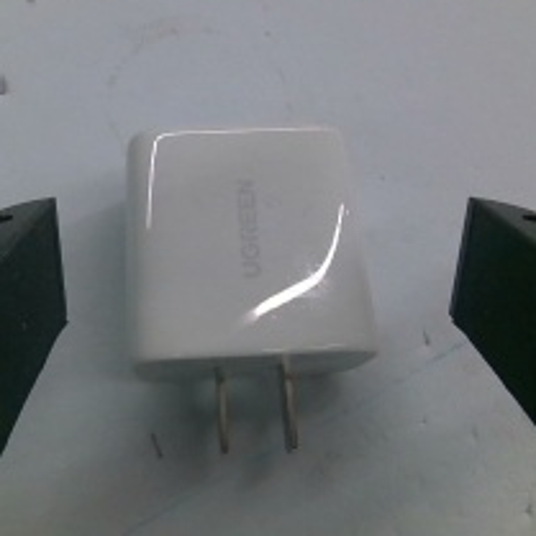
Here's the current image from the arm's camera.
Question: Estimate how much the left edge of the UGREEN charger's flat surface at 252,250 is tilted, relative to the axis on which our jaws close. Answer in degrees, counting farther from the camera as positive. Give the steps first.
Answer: Normal (right, down, forward): x=0.13, y=-0.35, z=-0.93
Line between the fingertips: x=0.99, y=0.00, z=0.10
Result: -2

